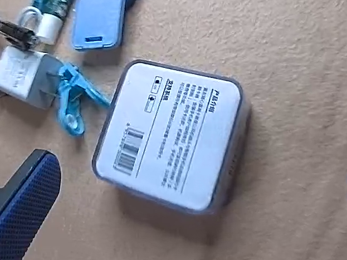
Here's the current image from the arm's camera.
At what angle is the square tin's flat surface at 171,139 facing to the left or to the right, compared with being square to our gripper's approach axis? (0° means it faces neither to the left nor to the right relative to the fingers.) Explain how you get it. Normal (right, down, forward): [-0.33, -0.18, -0.93]
Fingers: [0.08, -0.46, 0.88]
Result: To the left by 18°.
